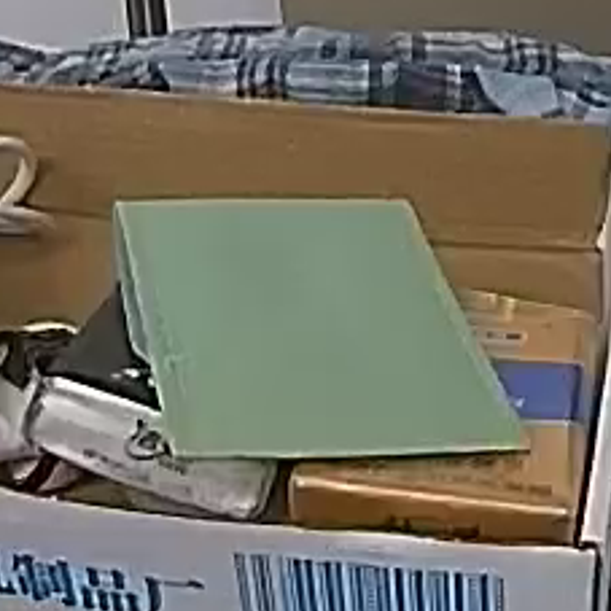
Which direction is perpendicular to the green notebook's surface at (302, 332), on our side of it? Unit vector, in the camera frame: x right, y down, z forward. [0.11, -0.82, -0.56]
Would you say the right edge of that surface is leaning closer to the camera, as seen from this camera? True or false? False
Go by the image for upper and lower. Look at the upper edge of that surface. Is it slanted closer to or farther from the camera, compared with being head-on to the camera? Farther
